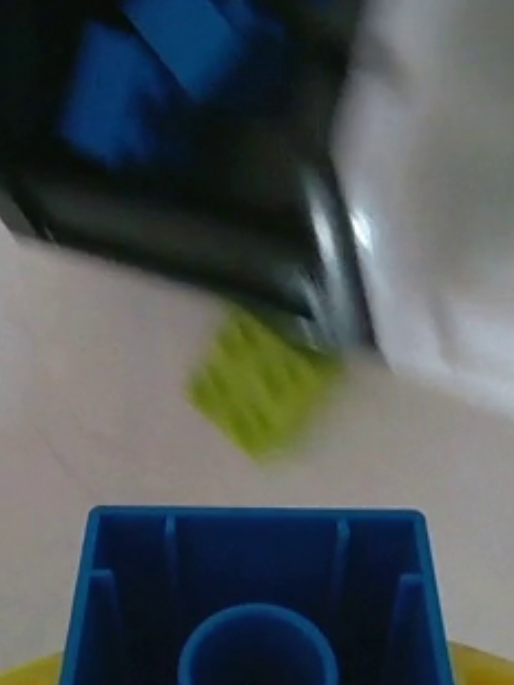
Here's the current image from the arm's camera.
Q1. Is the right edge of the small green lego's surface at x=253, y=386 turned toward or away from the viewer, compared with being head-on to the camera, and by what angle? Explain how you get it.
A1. Normal (right, down, forward): (-0.43, 0.08, -0.90)
Result: Toward by 26 degrees

